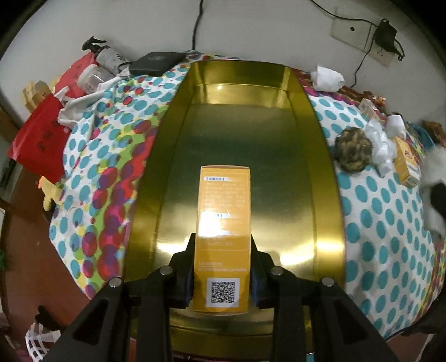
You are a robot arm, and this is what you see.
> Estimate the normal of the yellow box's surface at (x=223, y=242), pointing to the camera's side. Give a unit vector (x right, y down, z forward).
x=0.02, y=-0.40, z=-0.92
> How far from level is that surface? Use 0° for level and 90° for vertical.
5°
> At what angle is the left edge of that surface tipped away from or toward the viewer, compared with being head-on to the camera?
1° toward the viewer
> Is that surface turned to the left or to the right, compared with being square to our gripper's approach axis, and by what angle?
1° to the left
